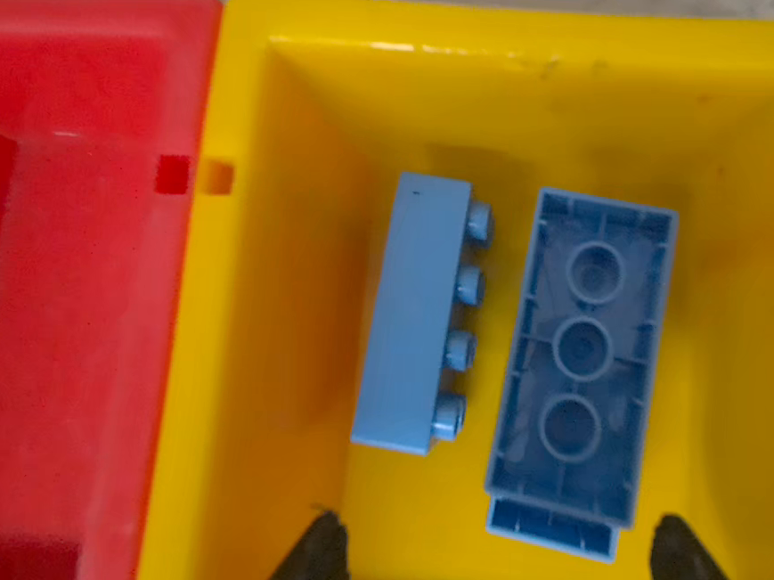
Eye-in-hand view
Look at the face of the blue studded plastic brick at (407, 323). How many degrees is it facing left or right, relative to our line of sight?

left by 10°

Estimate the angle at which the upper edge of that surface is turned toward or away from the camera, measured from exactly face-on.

away from the camera by 1°

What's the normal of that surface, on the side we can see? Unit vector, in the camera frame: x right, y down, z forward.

[-0.21, -0.06, -0.98]

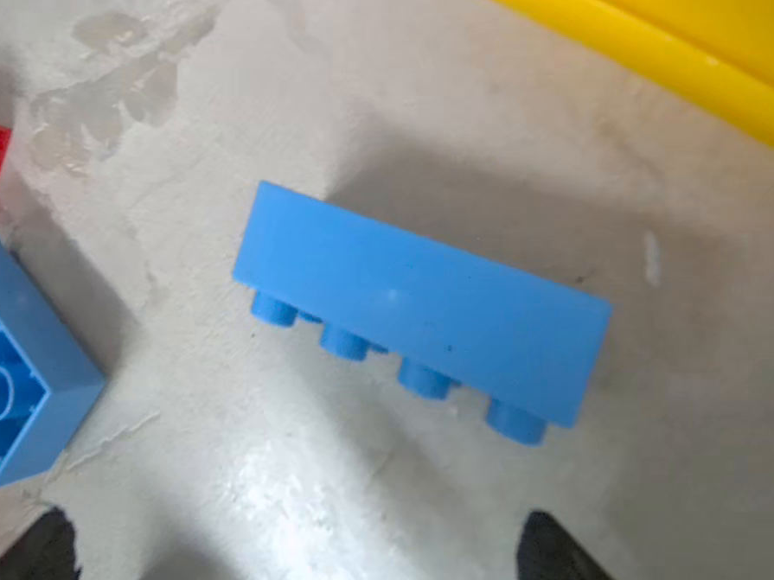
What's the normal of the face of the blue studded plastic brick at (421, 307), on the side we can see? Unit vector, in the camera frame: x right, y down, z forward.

[-0.24, -0.09, -0.97]

